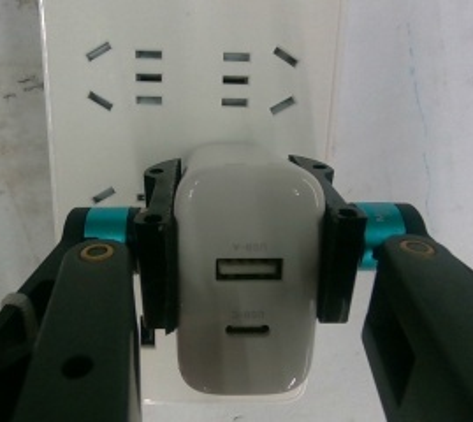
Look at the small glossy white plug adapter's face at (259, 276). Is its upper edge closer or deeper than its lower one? Closer
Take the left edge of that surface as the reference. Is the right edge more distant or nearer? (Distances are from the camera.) More distant
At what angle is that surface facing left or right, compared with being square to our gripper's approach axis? 0 degrees
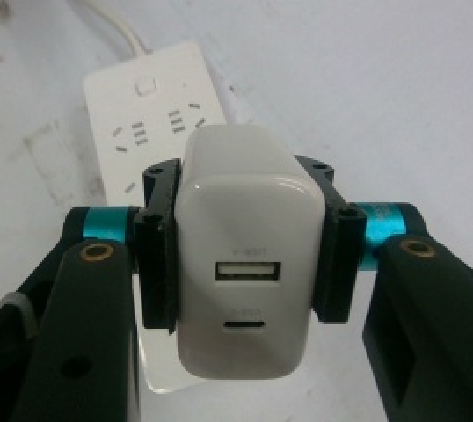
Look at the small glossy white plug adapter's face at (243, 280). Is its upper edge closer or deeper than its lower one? Closer
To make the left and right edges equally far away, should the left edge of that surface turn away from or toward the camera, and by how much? Turn it away from the camera by 5 degrees
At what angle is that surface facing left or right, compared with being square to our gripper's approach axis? Left by 1 degree
